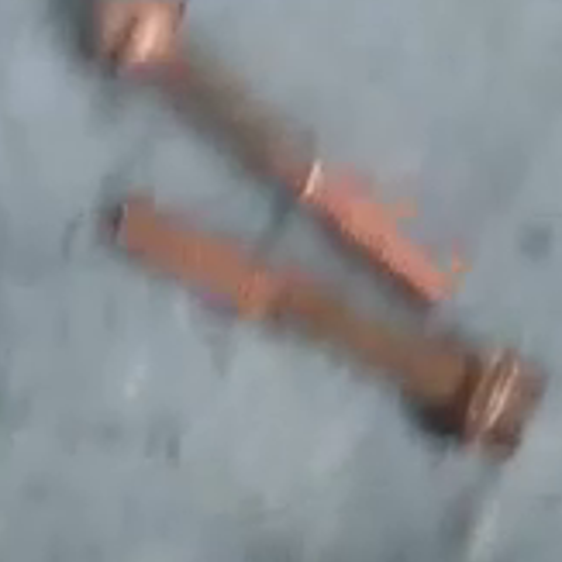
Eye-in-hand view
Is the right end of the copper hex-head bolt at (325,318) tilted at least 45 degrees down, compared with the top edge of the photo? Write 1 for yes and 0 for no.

0

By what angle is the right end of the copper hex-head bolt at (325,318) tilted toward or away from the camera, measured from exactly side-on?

3 degrees toward

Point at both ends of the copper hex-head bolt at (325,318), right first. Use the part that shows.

(531,418) and (110,214)

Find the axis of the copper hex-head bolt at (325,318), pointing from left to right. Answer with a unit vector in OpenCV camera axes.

x=0.90, y=0.43, z=-0.09

